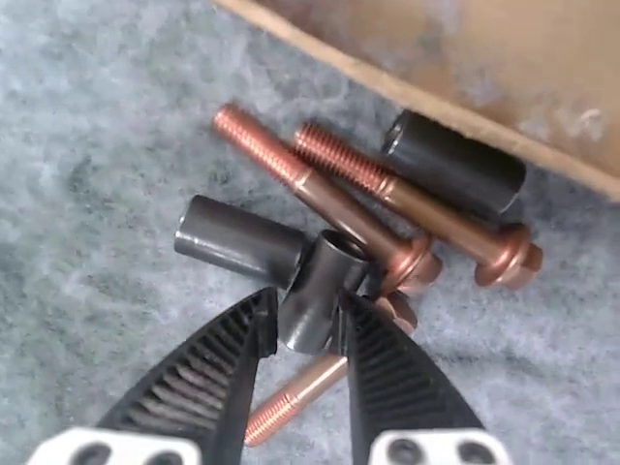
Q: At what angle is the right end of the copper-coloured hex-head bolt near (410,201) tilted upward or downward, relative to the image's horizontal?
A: Downward by 31 degrees
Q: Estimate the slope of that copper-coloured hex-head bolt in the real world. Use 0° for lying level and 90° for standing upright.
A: 6 degrees
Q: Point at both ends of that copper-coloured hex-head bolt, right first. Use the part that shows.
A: (534,276) and (296,132)
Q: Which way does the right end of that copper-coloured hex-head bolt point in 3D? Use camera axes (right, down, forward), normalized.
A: (0.85, 0.52, -0.04)
